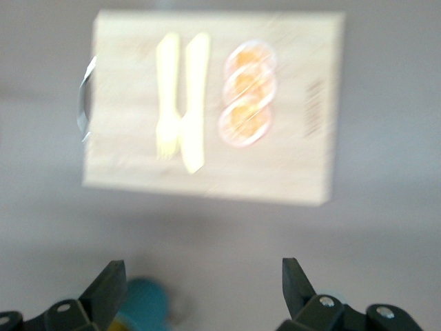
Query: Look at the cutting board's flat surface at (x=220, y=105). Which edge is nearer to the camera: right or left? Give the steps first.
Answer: Normal (right, down, forward): (-0.15, 0.01, -0.99)
Result: Right
